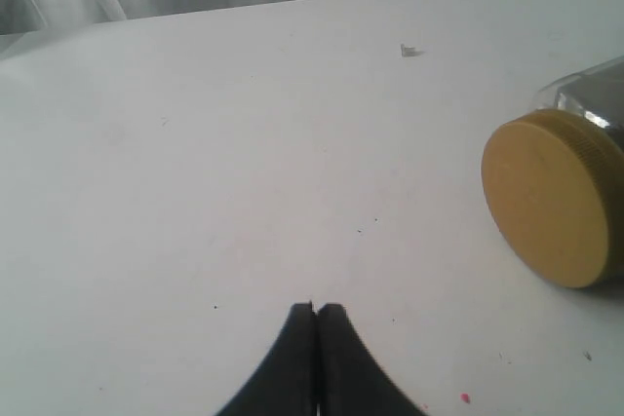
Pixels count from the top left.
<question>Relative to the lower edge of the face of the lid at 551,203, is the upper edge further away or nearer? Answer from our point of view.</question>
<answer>Nearer</answer>
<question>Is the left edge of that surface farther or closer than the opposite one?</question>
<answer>Farther</answer>
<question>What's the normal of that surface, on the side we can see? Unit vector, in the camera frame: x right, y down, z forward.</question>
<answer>(-0.92, 0.30, -0.23)</answer>
